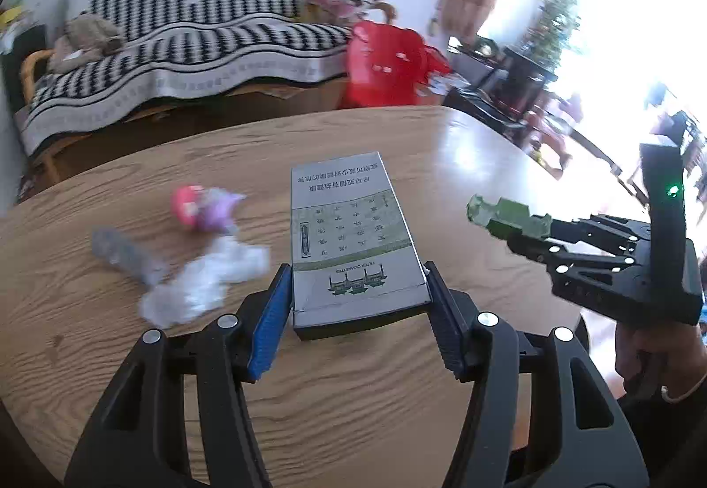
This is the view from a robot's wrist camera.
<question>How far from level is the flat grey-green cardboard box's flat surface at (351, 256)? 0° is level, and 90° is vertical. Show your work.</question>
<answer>Normal (right, down, forward): x=-0.12, y=-0.51, z=-0.85
Up: x=0.18, y=-0.59, z=-0.79
Result: 18°</answer>
